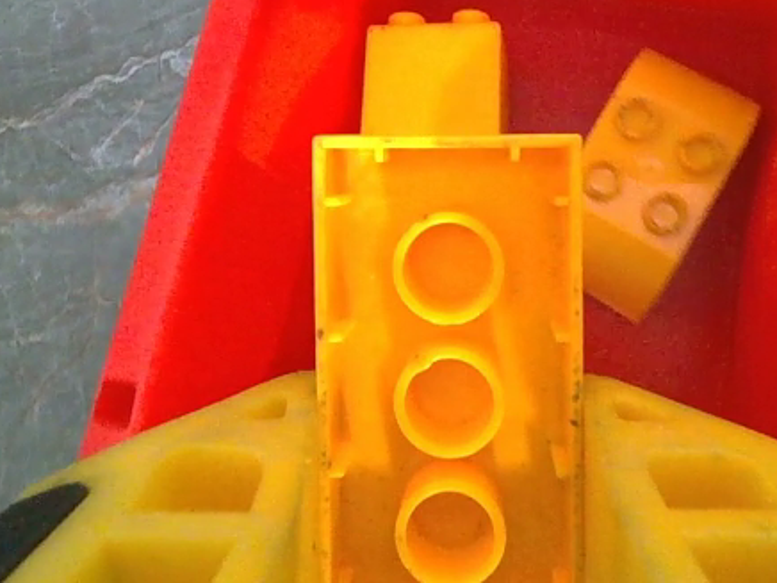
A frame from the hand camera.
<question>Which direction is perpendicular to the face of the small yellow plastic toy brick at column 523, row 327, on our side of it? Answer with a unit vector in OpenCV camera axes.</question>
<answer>x=-0.11, y=0.16, z=-0.98</answer>
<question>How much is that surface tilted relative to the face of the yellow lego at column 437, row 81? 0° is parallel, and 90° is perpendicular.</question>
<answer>11 degrees</answer>
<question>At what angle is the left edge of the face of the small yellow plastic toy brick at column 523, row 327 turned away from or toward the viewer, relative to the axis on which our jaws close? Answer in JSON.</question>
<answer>{"direction": "none", "degrees": 0}</answer>
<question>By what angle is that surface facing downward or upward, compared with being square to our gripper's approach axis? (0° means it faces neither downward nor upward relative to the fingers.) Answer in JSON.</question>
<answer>{"direction": "up", "degrees": 28}</answer>
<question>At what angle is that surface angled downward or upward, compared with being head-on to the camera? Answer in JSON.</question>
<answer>{"direction": "down", "degrees": 12}</answer>
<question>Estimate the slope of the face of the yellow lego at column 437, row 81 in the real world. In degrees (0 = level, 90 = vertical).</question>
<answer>6 degrees</answer>
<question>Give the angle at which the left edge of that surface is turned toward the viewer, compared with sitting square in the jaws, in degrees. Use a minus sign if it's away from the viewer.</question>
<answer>-3</answer>
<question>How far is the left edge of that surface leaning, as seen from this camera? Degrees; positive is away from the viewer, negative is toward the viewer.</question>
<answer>5</answer>
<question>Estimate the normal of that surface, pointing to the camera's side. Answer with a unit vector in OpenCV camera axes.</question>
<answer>x=-0.16, y=-0.03, z=-0.99</answer>
